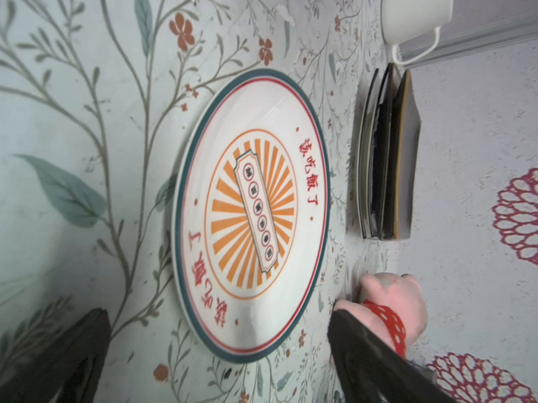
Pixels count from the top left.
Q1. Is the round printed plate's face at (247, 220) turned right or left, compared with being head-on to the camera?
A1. right

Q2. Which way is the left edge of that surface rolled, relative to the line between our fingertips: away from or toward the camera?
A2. toward

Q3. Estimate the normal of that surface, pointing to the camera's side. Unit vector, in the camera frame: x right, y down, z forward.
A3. [0.85, 0.06, -0.53]

